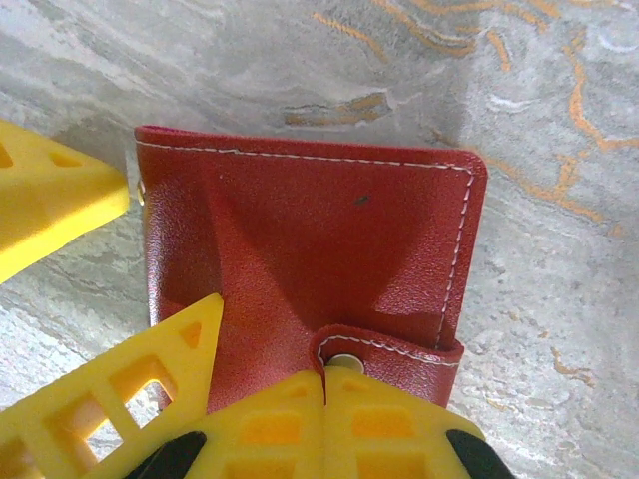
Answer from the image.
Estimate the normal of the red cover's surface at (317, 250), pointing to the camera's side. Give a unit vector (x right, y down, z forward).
x=-0.22, y=0.33, z=-0.92
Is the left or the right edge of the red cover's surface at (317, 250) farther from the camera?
Left
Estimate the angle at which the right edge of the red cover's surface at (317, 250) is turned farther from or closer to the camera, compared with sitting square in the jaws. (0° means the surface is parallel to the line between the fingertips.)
13° closer
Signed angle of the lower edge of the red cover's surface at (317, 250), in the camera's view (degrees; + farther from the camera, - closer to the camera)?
22
